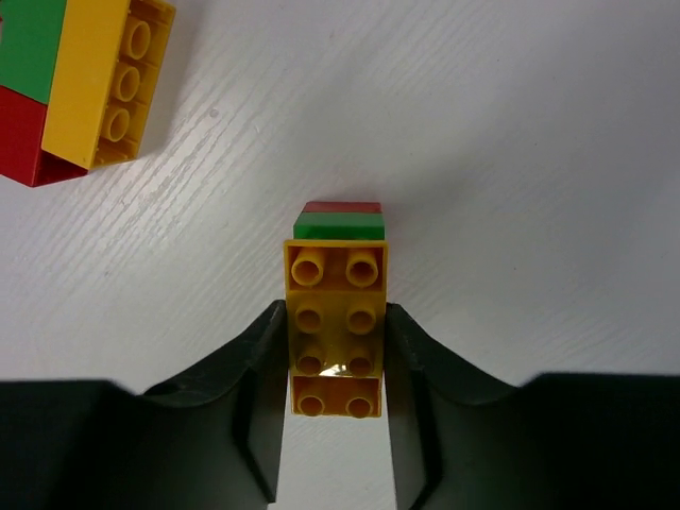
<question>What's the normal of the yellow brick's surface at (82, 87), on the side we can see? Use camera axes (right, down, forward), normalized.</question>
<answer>x=-0.05, y=0.33, z=-0.94</answer>
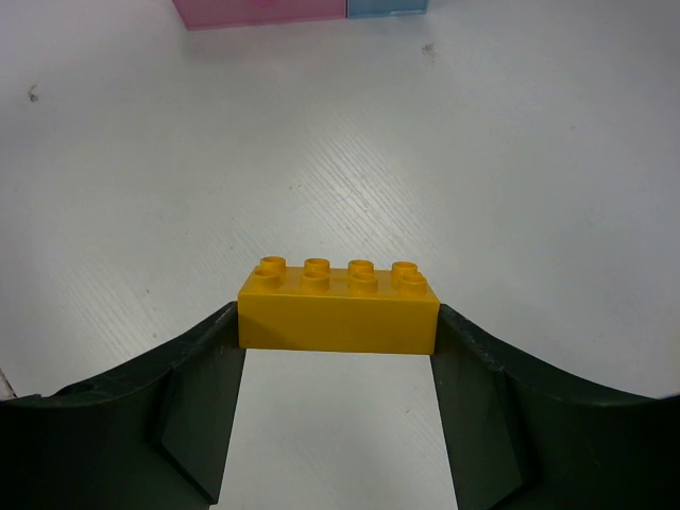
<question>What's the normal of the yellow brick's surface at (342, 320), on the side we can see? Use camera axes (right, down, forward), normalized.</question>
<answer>x=0.03, y=0.25, z=-0.97</answer>
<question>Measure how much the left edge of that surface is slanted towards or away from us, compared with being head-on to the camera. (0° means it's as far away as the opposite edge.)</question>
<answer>2 degrees towards</answer>
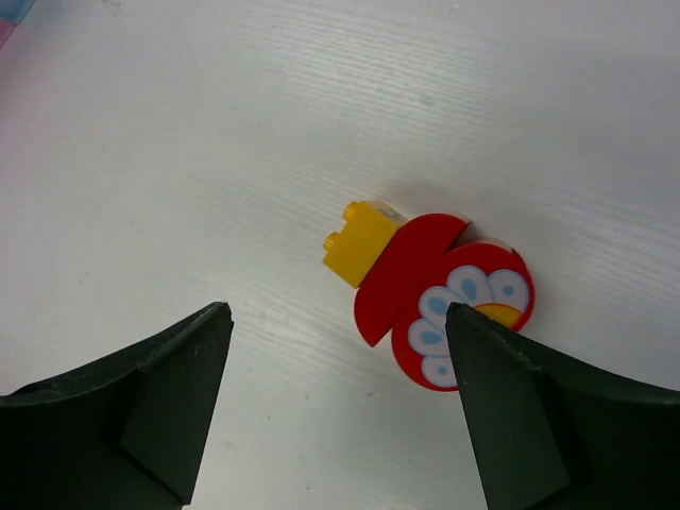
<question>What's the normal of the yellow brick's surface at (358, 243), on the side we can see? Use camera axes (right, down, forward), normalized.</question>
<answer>x=-0.37, y=0.07, z=-0.93</answer>
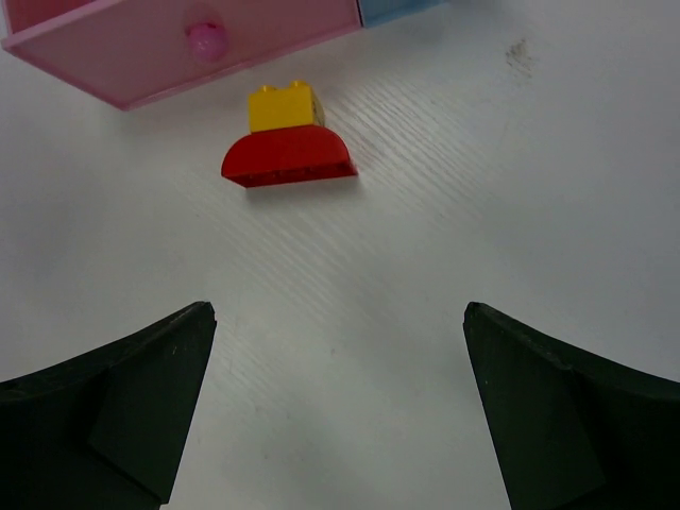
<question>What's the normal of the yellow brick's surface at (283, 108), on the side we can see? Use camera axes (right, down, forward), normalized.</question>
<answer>x=-0.16, y=-0.04, z=-0.99</answer>
